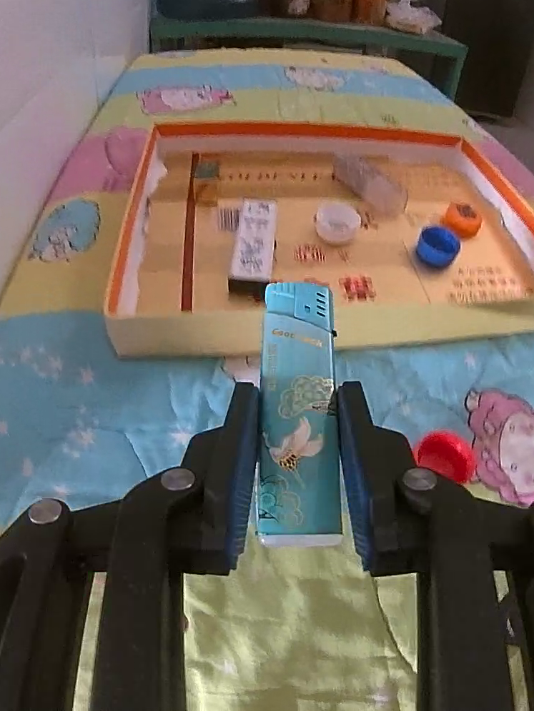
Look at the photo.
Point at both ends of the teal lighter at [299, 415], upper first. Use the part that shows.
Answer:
[298, 283] and [300, 546]
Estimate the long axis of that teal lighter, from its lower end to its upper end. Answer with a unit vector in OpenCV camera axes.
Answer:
[0.03, -0.90, 0.43]
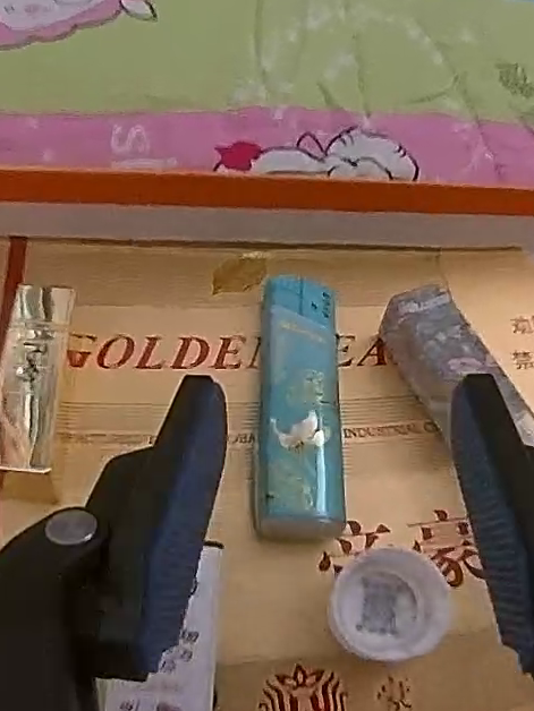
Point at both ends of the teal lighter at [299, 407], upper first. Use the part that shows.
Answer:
[300, 275] and [299, 538]
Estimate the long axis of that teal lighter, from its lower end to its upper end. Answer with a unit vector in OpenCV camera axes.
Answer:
[0.04, -0.83, 0.56]
